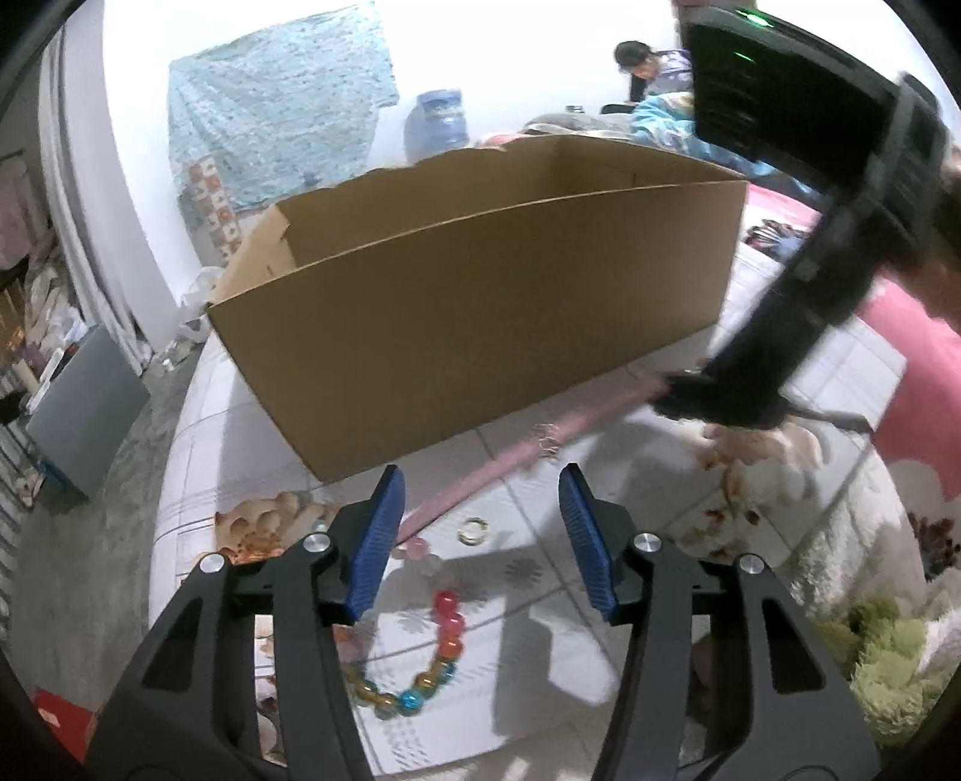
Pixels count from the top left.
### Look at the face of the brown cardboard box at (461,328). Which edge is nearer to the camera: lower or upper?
Upper

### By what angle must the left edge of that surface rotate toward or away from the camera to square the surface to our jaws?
Turn it 21° away from the camera

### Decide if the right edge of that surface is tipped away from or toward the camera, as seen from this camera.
Away

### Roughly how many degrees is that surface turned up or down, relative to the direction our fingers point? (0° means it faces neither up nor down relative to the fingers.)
25° down

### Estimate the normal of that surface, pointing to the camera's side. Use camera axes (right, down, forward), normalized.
(0.36, 0.62, -0.69)

